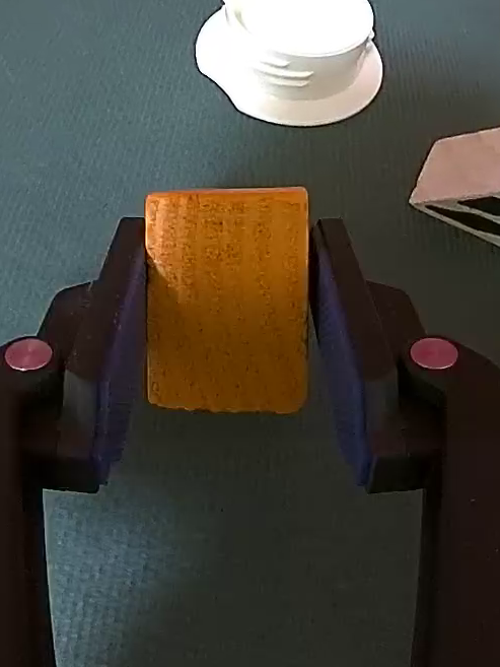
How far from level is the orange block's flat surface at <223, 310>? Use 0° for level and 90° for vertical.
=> 45 deg
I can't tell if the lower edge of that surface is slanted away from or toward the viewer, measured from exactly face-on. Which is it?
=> away
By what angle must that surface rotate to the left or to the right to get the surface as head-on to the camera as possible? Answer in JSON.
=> {"turn": "right", "degrees": 7}
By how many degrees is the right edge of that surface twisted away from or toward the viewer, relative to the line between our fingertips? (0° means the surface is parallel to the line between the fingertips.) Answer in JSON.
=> {"direction": "toward", "degrees": 6}
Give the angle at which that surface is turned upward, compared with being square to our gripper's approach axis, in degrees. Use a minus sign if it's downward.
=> 18
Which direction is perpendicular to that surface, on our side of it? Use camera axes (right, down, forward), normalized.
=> [-0.08, 0.36, -0.93]
